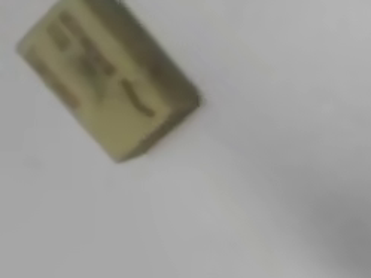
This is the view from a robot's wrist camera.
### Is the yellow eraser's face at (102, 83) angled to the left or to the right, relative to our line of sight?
left

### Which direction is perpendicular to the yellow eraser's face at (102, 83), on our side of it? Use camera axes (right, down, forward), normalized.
[-0.48, 0.19, -0.86]

